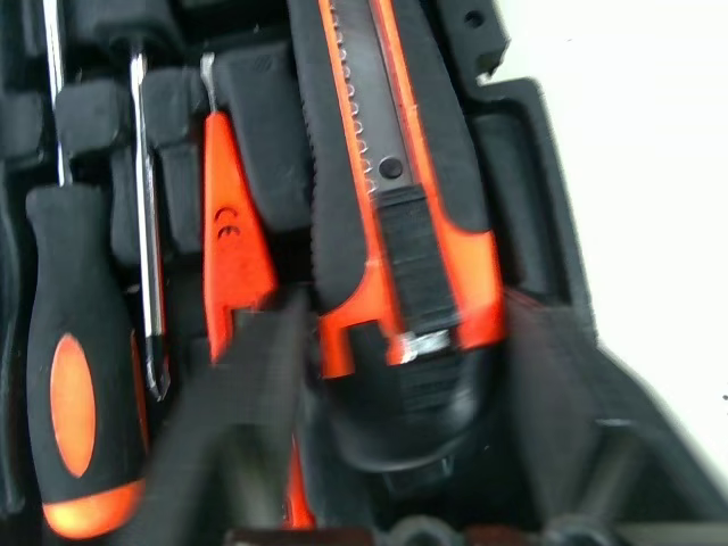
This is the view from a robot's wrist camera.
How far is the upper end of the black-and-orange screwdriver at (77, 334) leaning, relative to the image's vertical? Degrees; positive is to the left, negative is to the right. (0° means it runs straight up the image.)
4

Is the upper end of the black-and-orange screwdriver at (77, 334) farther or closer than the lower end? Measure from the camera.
Farther.

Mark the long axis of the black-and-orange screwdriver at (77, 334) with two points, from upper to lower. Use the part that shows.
(63, 143) and (93, 536)

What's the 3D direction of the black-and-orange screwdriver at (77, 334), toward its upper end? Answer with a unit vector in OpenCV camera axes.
(-0.21, -0.95, 0.21)

